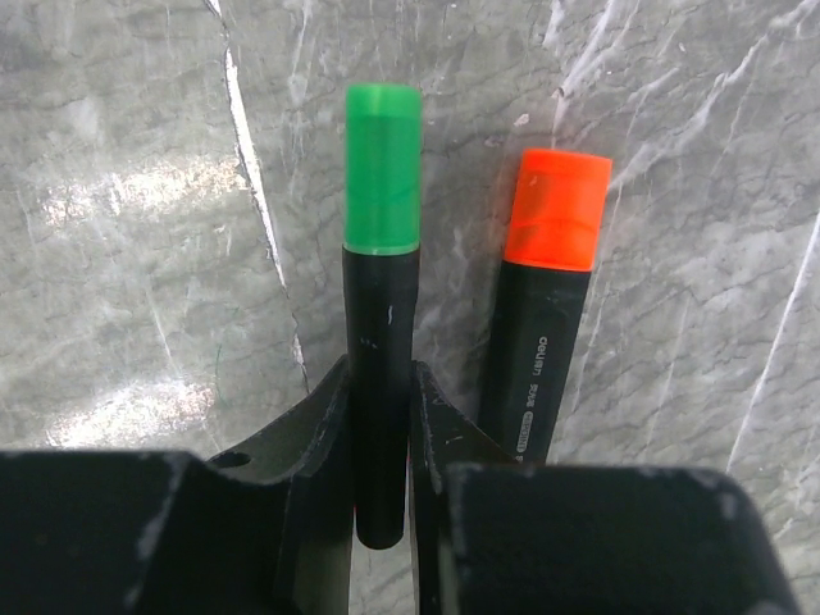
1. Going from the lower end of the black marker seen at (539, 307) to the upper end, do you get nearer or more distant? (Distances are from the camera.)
nearer
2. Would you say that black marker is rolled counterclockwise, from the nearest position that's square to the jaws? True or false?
false
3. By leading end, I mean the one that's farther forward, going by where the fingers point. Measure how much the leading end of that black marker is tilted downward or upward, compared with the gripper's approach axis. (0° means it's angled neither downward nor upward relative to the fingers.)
up by 53°
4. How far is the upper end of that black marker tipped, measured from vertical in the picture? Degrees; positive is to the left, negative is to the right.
-11
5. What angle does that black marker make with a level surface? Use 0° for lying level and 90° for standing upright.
2°
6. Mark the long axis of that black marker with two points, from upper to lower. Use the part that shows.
(569, 152) and (509, 457)
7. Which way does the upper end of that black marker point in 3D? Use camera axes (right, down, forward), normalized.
x=0.13, y=-0.97, z=-0.23
